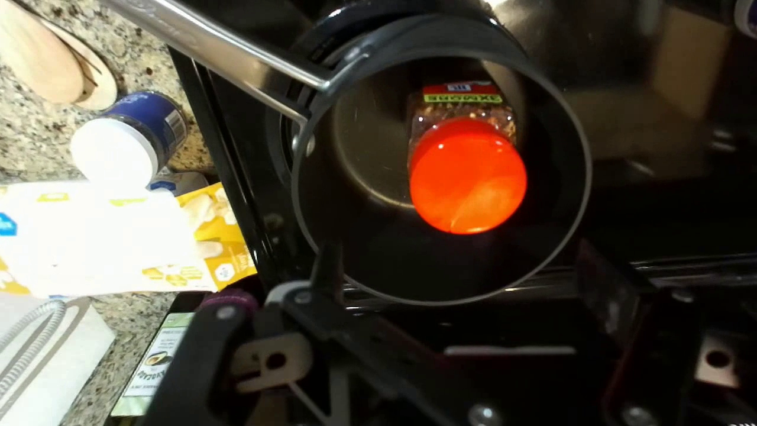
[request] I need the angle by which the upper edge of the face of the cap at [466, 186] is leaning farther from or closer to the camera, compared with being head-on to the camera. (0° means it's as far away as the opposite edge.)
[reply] 25 degrees closer to the camera
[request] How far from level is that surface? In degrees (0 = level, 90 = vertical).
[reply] 10 degrees
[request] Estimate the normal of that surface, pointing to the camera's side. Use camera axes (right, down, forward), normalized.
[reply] x=-0.12, y=0.48, z=-0.87
